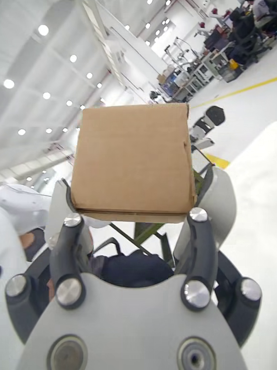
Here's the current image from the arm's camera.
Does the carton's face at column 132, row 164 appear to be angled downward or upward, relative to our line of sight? Up
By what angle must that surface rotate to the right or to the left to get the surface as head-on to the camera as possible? Turn it 7 deg right
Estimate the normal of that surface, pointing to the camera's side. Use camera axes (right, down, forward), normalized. [-0.09, -0.26, -0.96]
